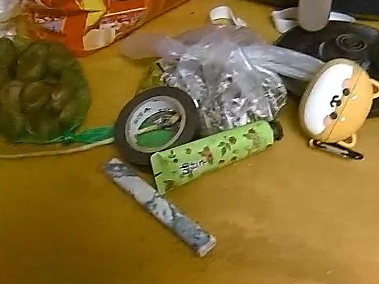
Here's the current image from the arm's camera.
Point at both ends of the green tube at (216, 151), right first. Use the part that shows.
(280, 128) and (152, 176)
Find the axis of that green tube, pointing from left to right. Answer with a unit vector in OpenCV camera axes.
x=0.92, y=-0.32, z=0.23
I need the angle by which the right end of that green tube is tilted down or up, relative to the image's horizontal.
21 degrees up
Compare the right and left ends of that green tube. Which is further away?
The right end
